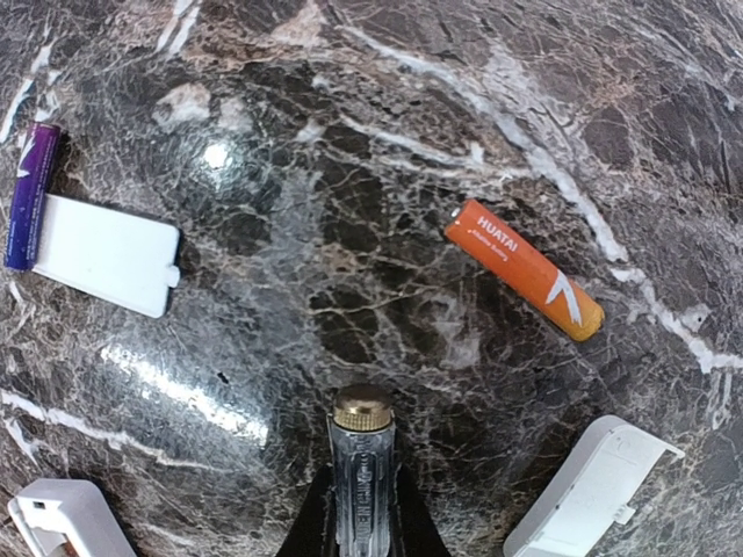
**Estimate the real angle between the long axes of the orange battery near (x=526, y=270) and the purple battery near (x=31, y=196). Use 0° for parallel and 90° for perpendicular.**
70°

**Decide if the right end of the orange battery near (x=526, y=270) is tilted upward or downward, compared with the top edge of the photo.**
down

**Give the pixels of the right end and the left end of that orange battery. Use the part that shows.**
(x=596, y=330) and (x=454, y=213)

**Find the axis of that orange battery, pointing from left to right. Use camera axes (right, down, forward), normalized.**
x=0.81, y=0.59, z=0.03

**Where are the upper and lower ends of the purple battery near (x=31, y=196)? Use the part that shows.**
(x=47, y=124) and (x=21, y=270)

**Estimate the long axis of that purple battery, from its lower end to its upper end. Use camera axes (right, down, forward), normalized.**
x=0.28, y=-0.95, z=-0.12

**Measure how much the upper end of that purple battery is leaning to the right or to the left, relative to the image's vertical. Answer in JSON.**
{"direction": "right", "degrees": 10}

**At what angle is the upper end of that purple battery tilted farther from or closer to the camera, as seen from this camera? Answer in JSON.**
{"direction": "closer", "degrees": 6}

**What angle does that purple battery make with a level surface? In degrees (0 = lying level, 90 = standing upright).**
2°

